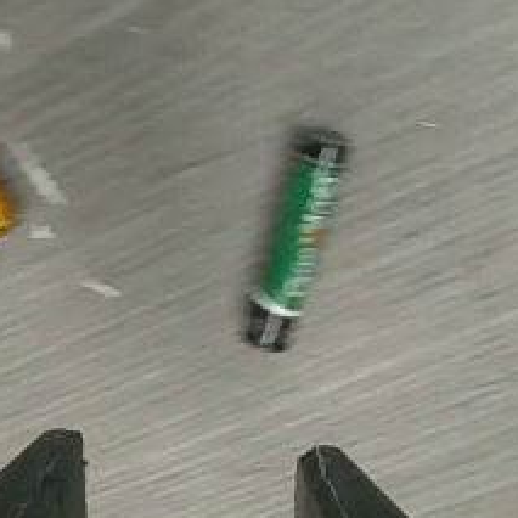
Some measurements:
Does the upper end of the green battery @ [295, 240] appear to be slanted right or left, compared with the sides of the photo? Right.
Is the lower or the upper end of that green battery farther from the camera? Lower.
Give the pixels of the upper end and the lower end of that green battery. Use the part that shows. [328, 129] and [264, 348]
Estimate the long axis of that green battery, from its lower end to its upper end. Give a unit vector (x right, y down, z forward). x=0.26, y=-0.93, z=-0.24
